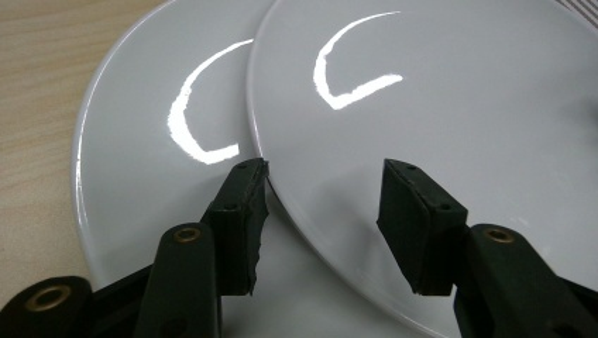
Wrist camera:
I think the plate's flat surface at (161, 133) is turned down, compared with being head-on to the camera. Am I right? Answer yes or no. no
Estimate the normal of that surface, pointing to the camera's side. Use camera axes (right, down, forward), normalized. (0.19, -0.37, -0.91)
